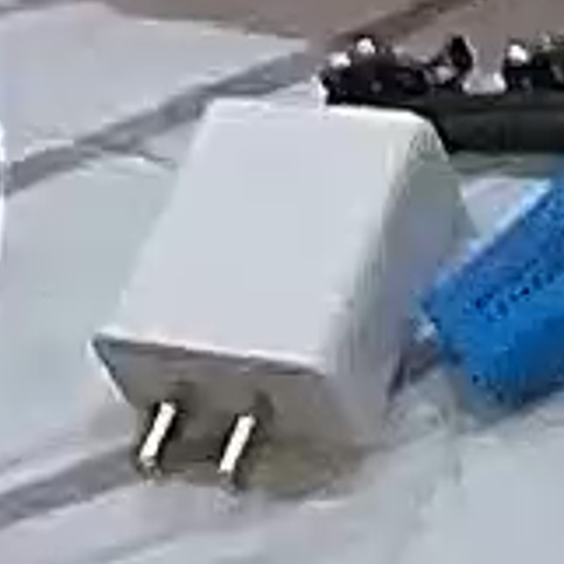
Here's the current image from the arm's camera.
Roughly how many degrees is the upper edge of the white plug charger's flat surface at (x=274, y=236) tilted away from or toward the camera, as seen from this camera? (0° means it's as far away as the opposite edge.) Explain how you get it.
Normal (right, down, forward): (-0.32, -0.62, -0.72)
Result: 42° away
